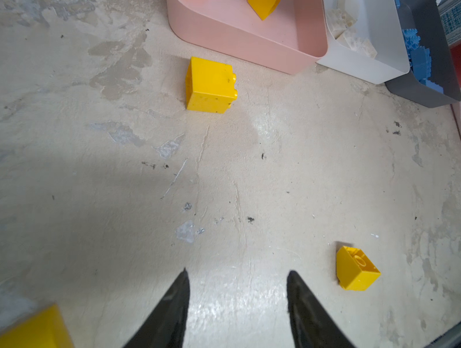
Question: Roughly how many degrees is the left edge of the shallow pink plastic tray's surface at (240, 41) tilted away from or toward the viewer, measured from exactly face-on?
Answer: Away from the viewer by 4°

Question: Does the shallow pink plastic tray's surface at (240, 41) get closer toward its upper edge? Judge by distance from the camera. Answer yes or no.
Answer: Yes

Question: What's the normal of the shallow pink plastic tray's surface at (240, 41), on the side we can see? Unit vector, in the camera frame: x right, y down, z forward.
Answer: (-0.04, 1.00, -0.04)

